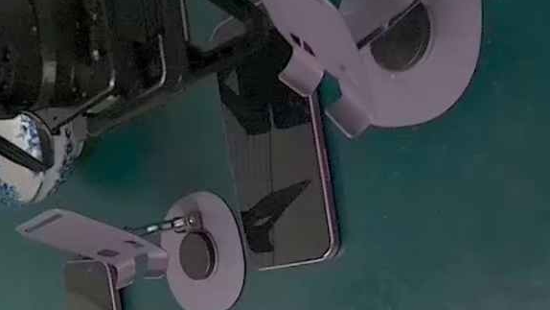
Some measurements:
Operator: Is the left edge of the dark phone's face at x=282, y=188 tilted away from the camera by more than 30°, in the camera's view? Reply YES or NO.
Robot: YES
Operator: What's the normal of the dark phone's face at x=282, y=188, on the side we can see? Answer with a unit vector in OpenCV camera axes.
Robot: [-0.65, -0.01, -0.76]
